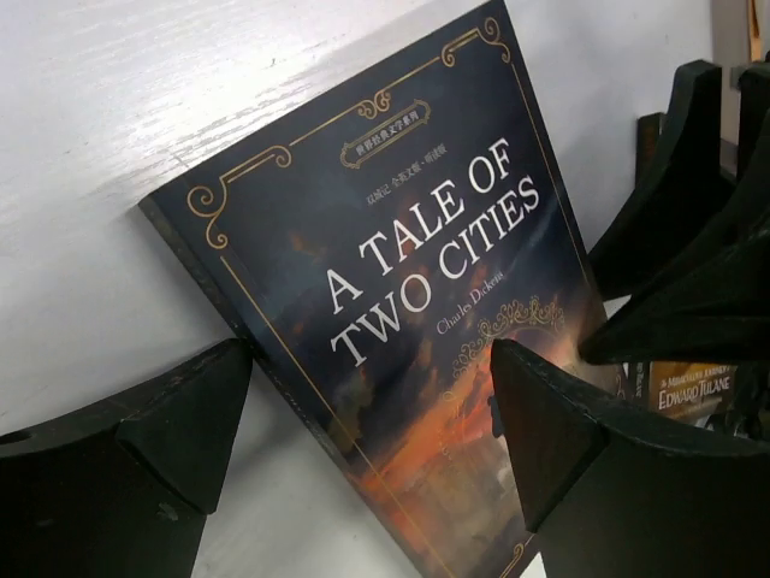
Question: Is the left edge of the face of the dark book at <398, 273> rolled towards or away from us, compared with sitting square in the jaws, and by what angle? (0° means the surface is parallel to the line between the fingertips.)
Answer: towards by 33°

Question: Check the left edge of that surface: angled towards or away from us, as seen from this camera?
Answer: towards

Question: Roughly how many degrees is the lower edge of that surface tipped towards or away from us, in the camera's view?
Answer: away by 4°

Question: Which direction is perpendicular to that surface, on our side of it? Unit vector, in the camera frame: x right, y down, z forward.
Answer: (0.53, 0.09, -0.84)

